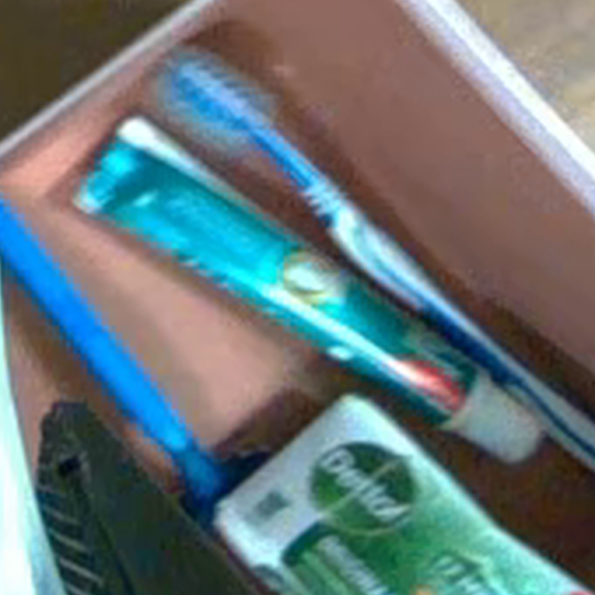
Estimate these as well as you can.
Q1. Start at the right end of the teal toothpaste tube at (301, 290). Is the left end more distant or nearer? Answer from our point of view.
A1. Nearer

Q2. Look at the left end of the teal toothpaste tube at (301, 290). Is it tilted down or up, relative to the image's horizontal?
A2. Up

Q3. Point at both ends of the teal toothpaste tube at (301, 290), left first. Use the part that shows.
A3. (99, 157) and (536, 446)

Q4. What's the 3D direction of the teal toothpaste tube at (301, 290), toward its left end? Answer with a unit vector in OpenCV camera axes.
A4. x=-0.82, y=-0.55, z=-0.14

